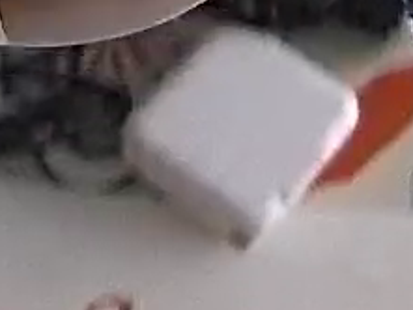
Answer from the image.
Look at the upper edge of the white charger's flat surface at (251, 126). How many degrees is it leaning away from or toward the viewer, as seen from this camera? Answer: Away from the viewer by 14 degrees
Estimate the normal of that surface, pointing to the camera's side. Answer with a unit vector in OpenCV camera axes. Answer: x=0.09, y=-0.22, z=-0.97
